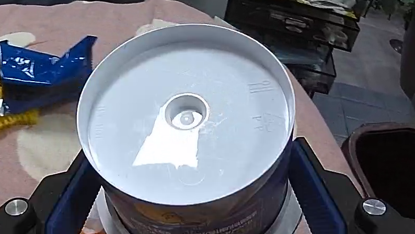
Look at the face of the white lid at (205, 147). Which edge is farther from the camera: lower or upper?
upper
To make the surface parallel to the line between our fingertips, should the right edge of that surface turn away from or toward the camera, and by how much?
turn it away from the camera by 6 degrees
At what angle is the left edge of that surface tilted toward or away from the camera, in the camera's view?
away by 4 degrees
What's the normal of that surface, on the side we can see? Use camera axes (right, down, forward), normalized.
(-0.06, -0.51, -0.86)
